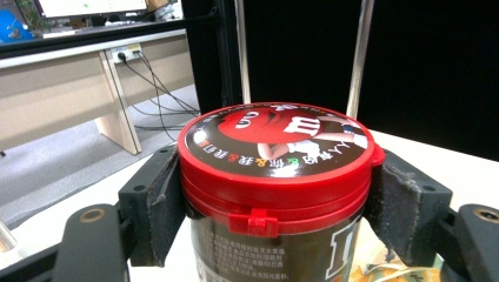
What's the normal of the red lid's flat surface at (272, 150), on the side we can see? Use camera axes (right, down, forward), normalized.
[-0.02, -0.87, -0.49]
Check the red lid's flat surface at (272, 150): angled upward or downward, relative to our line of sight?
up
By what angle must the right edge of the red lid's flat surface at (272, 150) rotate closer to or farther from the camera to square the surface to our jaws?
turn it 1° farther from the camera
